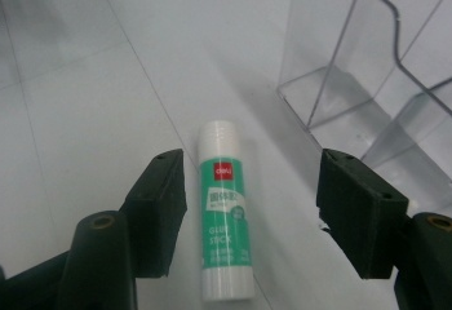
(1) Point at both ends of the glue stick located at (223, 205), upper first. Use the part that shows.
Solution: (219, 120) and (228, 300)
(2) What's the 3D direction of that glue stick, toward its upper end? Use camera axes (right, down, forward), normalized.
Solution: (-0.05, -0.88, 0.48)
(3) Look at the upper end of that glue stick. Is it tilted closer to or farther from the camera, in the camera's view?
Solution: farther from the camera
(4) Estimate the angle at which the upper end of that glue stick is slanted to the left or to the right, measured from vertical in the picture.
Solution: to the left by 3 degrees
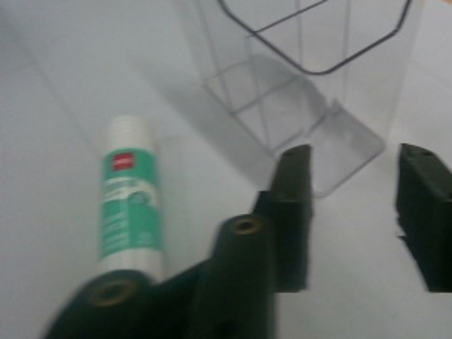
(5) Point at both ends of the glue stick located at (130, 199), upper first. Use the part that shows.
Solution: (128, 116) and (133, 286)
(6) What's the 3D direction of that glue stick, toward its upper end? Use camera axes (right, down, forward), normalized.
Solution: (-0.18, -0.78, 0.60)
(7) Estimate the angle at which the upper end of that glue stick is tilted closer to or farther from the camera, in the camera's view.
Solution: farther from the camera by 36 degrees
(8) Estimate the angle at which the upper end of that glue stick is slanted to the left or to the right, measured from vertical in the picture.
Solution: to the left by 2 degrees
